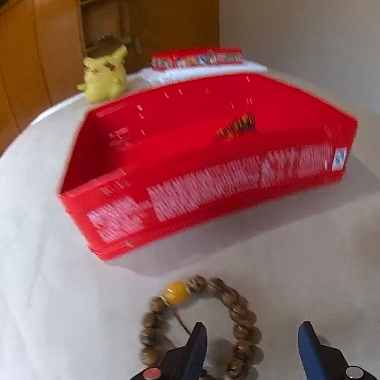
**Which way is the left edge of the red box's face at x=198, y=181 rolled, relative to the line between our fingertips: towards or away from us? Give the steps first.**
Normal (right, down, forward): x=0.28, y=0.52, z=-0.81
Line between the fingertips: x=0.97, y=-0.03, z=-0.24
Result: Towards us.

